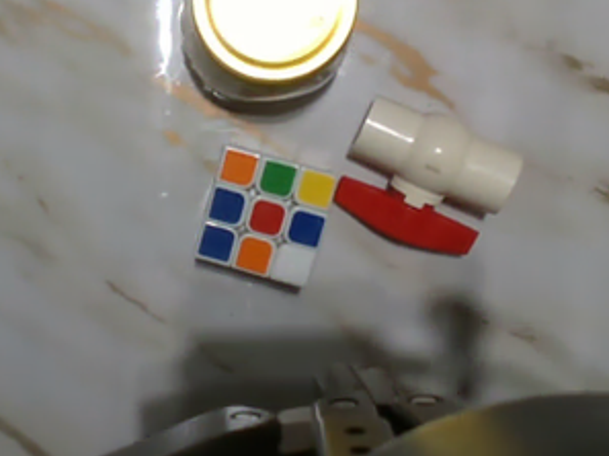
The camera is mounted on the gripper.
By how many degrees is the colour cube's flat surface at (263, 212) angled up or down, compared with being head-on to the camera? 6° down
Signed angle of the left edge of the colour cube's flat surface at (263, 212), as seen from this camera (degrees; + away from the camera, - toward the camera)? -3
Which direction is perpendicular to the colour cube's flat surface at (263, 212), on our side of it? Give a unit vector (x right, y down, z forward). x=0.09, y=0.12, z=-0.99
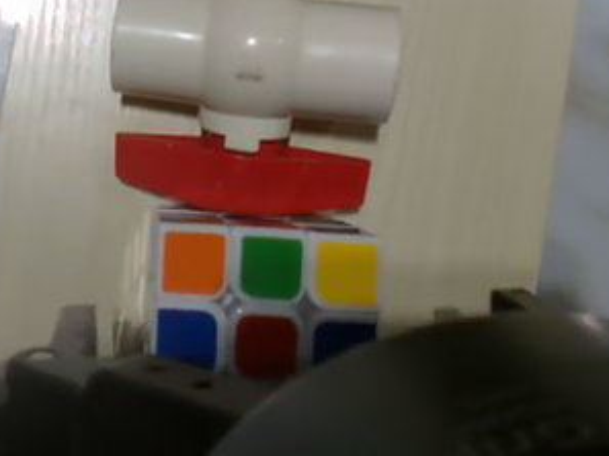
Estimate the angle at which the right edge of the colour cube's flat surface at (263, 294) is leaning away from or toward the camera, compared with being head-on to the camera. 10° away from the camera
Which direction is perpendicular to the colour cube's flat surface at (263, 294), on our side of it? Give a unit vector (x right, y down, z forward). x=0.21, y=0.10, z=-0.97
